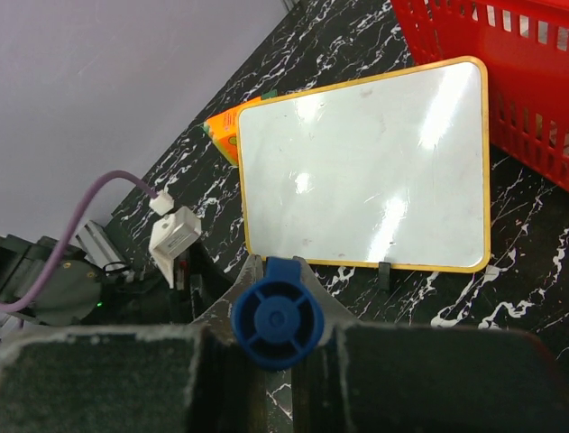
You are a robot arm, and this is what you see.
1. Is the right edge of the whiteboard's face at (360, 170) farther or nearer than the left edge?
Nearer.
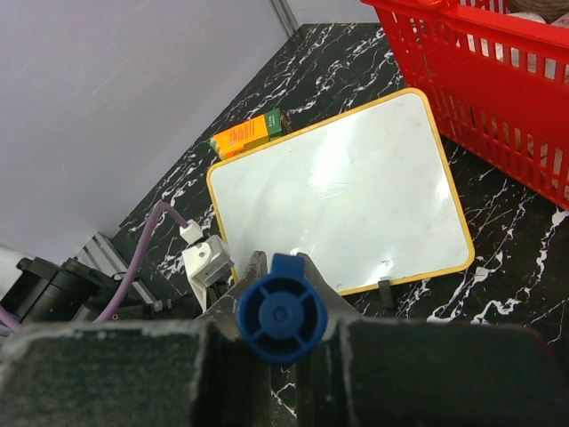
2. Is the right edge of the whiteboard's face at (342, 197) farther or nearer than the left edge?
Nearer.
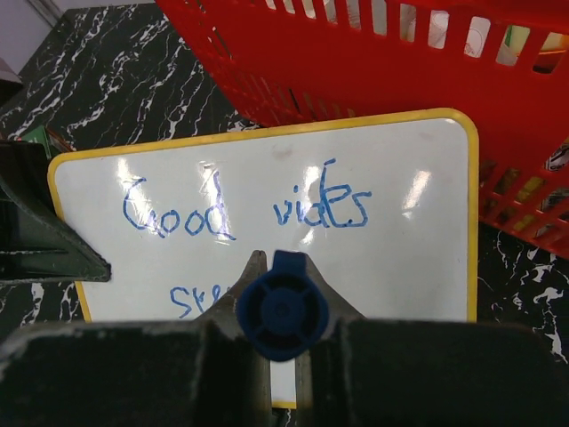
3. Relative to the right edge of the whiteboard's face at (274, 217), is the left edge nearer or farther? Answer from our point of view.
Farther.
